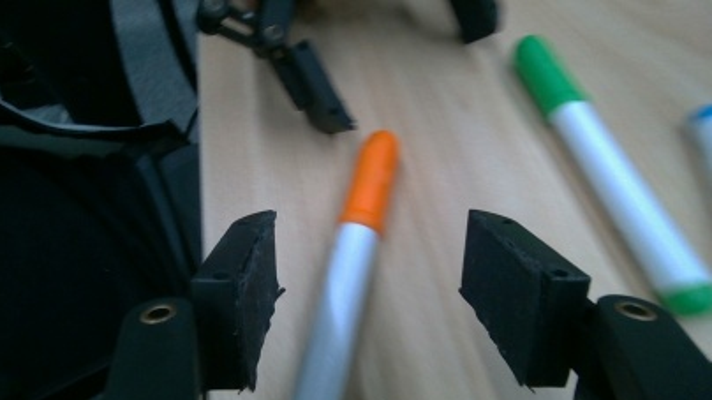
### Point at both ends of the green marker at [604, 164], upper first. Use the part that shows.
[518, 40] and [707, 311]

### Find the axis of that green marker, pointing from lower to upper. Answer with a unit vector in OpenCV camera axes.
[-0.26, -0.84, 0.47]

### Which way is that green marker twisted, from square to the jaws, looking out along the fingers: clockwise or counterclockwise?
counterclockwise

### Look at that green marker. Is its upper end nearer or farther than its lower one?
farther

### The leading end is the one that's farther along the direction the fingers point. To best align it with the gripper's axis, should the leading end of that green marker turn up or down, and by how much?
turn it down by 44°

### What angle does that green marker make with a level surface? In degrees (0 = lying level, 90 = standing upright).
2°

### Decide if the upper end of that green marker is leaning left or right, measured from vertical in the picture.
left

